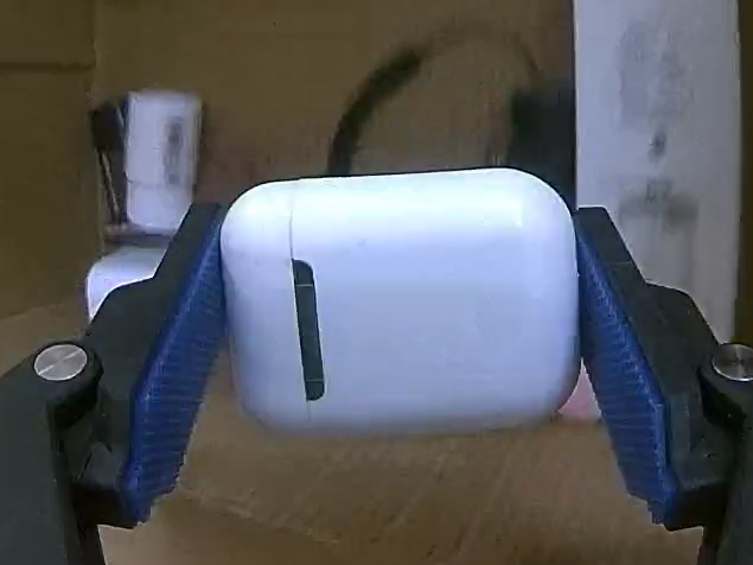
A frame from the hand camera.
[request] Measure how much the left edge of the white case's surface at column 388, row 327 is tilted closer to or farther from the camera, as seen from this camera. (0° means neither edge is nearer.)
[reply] Farther from the camera by 5°.
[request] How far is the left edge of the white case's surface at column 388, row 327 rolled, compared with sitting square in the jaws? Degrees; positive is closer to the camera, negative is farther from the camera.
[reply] -4
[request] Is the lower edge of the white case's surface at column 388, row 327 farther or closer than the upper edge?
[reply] Farther.
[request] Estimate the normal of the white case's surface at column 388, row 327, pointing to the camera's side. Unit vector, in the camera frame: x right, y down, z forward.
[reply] x=-0.11, y=0.21, z=-0.97
